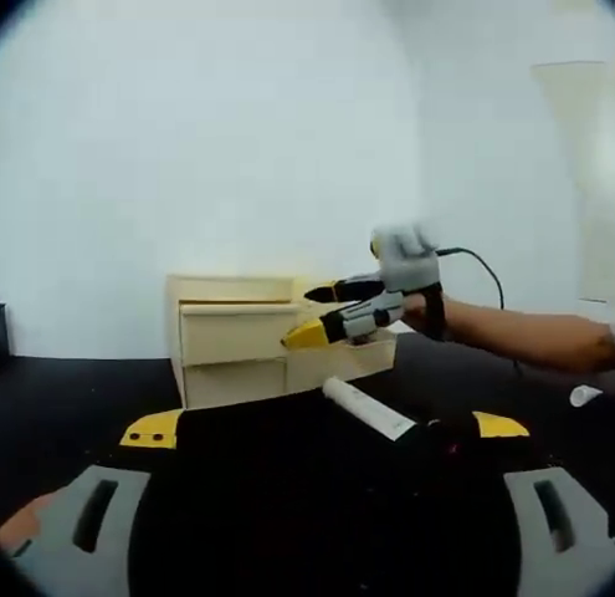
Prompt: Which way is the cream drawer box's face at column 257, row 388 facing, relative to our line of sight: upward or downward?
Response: downward

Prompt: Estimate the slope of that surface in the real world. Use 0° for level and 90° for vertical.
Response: 89 deg

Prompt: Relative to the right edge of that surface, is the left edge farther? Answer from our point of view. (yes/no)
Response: no

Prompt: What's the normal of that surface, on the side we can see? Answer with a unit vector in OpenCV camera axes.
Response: [0.55, 0.10, -0.83]

